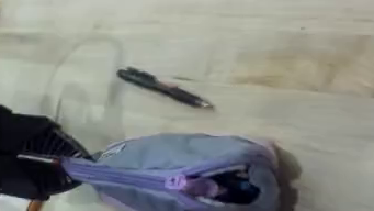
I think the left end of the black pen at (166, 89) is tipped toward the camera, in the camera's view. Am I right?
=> no
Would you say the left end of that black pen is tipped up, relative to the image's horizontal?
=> yes
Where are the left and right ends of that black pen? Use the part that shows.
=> (118, 69) and (213, 108)
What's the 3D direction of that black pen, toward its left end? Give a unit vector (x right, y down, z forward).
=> x=-0.70, y=-0.31, z=0.64
